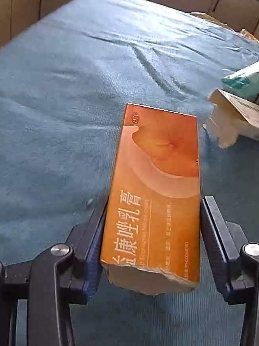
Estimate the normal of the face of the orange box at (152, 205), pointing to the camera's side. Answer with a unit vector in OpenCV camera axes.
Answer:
x=0.23, y=-0.56, z=-0.80
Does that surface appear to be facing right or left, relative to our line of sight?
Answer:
right
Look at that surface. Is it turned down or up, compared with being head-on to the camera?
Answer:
up
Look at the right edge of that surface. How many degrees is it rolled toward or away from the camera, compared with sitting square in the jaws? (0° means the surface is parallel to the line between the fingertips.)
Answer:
18° away from the camera
